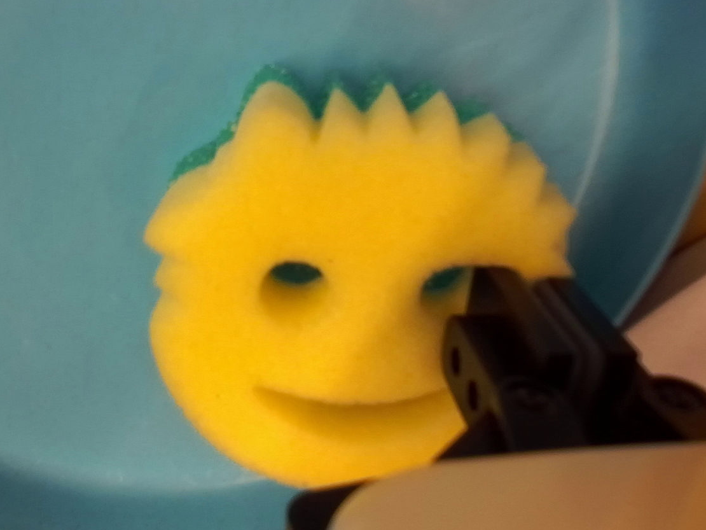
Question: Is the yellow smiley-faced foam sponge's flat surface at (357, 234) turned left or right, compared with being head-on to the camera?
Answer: right

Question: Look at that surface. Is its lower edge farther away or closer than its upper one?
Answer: farther away

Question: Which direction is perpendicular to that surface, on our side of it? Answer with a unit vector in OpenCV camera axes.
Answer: [0.17, 0.40, -0.90]

